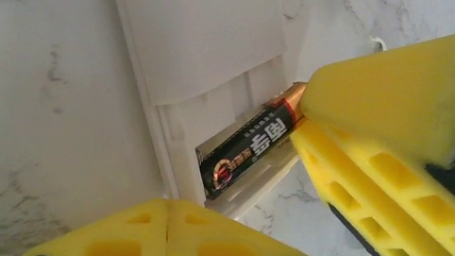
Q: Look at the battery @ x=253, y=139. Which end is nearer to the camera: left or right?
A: the left end
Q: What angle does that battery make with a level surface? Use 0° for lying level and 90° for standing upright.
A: 15°
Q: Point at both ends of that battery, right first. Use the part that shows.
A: x=310, y=87 and x=199, y=188
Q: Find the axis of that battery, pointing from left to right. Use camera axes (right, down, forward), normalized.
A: (0.69, -0.60, 0.41)
